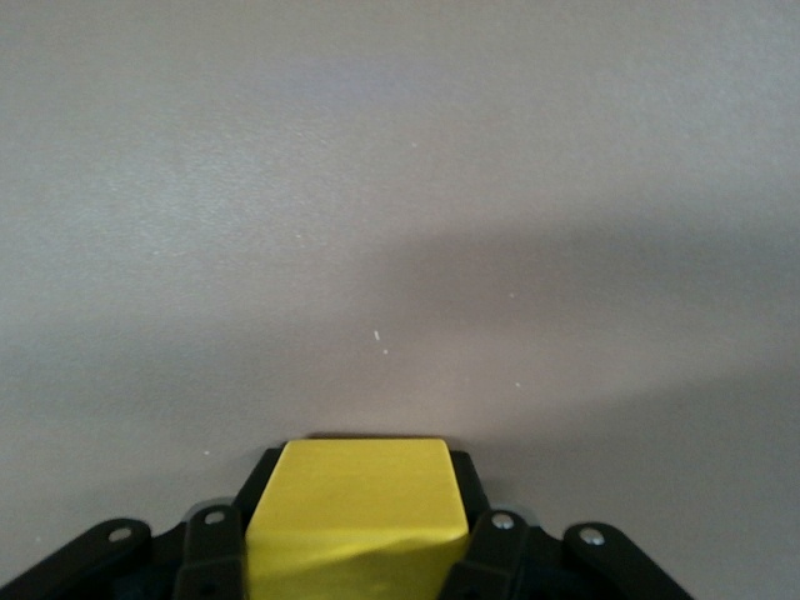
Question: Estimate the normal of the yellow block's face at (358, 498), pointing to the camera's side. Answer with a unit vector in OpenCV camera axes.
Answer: x=0.00, y=-0.98, z=-0.21

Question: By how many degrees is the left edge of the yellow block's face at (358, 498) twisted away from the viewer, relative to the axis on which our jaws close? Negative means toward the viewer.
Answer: -1

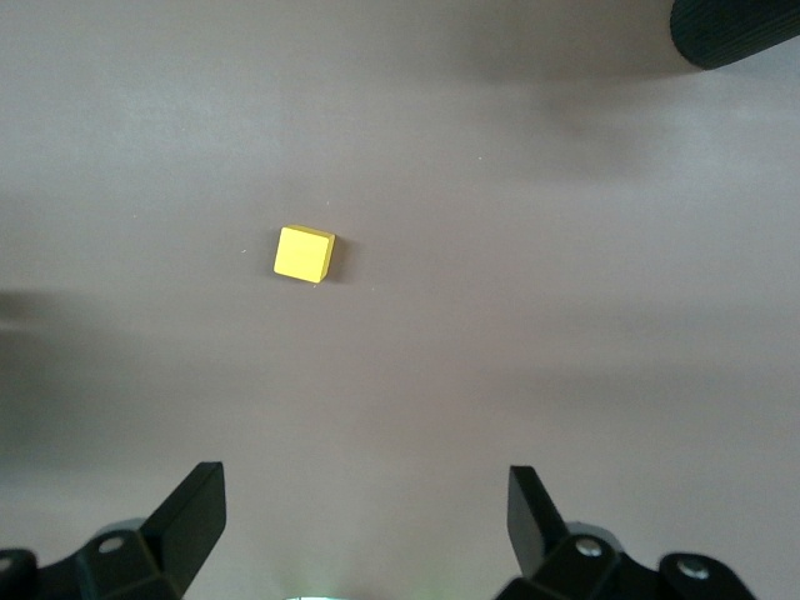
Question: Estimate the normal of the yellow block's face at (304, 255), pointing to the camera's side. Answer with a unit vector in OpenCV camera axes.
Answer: x=-0.04, y=0.22, z=-0.97

